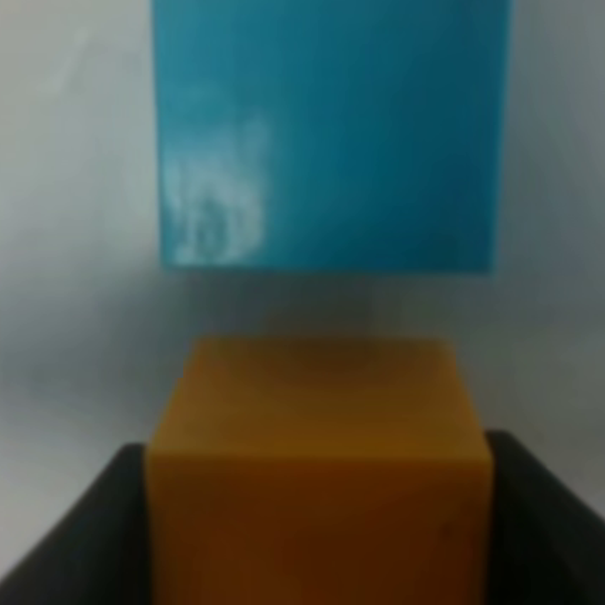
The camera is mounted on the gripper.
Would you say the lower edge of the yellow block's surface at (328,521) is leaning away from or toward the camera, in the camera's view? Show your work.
Normal (right, down, forward): [-0.02, 0.23, -0.97]
Result: away from the camera
